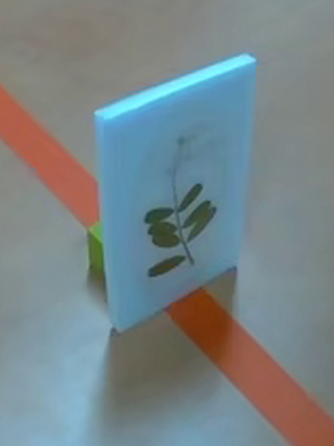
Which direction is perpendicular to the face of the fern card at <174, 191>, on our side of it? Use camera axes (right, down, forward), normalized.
[0.60, 0.52, -0.61]

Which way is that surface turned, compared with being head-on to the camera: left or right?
Right.

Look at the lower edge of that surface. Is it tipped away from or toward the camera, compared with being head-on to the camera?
Away.

